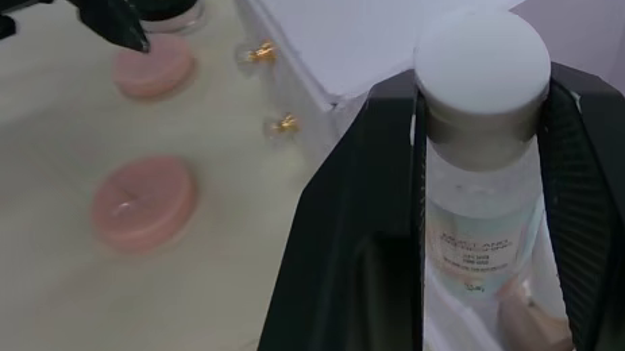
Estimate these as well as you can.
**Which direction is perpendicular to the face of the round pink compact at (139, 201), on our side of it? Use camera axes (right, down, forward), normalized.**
(-0.18, -0.55, -0.82)

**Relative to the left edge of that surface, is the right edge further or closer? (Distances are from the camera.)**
closer

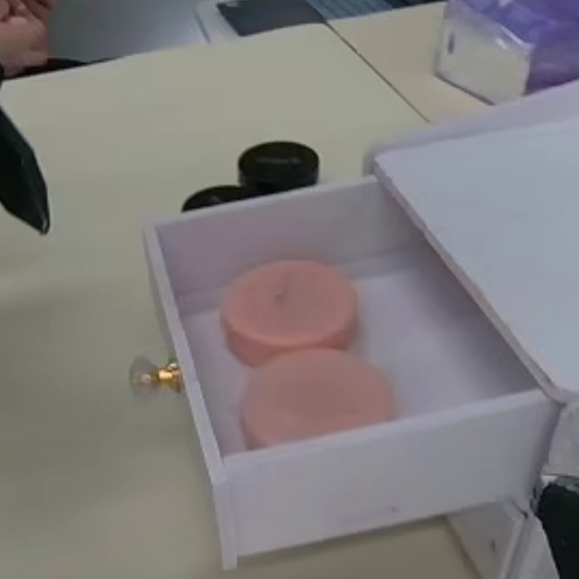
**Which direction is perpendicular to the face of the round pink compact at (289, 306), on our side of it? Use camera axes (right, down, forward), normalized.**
(-0.02, -0.75, -0.66)

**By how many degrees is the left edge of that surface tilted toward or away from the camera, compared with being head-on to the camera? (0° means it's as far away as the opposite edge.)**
away from the camera by 2°

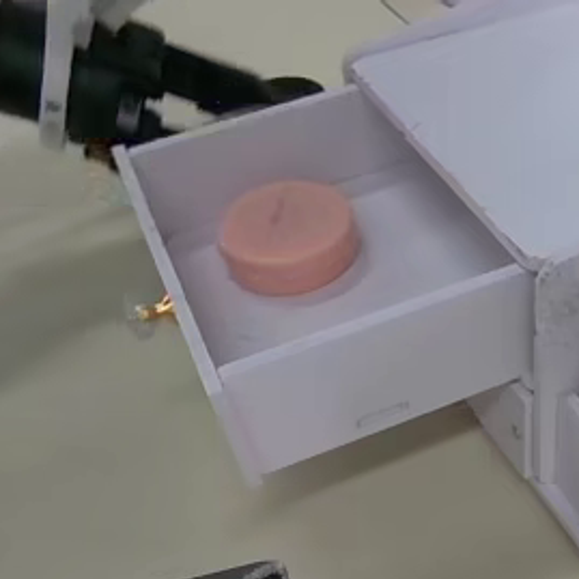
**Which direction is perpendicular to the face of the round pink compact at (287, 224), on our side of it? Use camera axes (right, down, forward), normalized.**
(-0.18, -0.74, -0.64)

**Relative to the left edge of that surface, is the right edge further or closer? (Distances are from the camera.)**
closer

